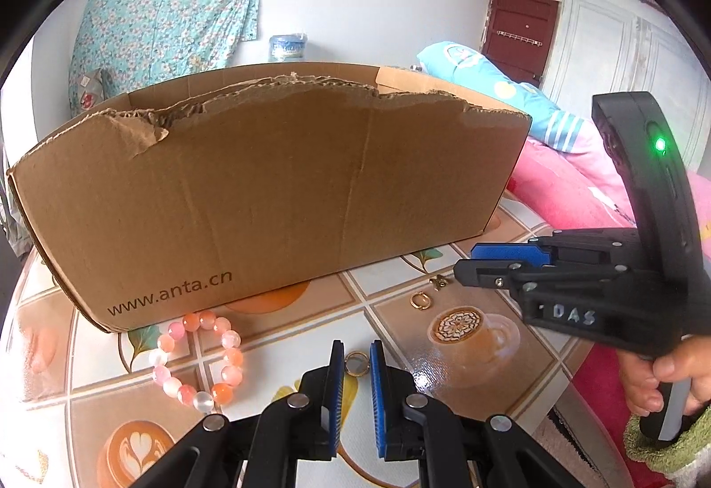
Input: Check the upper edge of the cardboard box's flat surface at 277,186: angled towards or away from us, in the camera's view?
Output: towards us
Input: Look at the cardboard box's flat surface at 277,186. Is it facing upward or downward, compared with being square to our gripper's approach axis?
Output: downward
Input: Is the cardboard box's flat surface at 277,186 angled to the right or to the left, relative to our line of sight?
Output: to the right
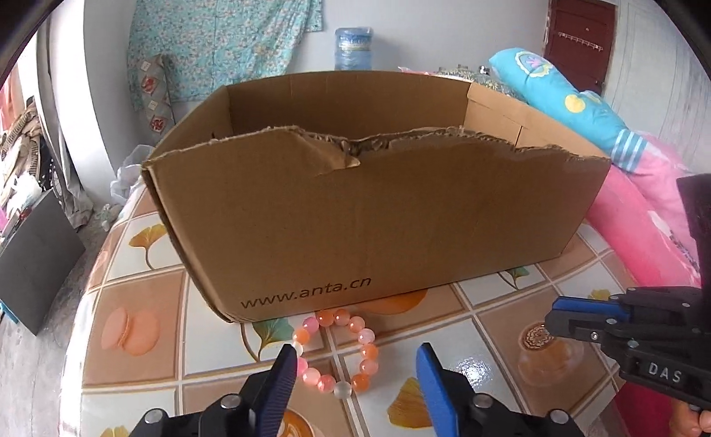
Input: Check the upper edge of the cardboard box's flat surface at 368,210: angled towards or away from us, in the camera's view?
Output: towards us
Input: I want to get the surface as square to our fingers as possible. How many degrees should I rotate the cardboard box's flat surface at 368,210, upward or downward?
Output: turn it 38° upward
